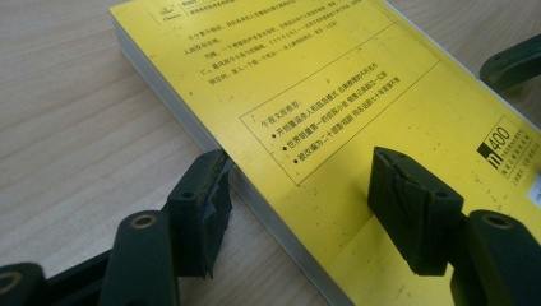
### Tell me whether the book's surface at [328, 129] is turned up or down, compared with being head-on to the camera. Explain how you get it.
Normal (right, down, forward): x=0.23, y=-0.42, z=-0.88
Result: up

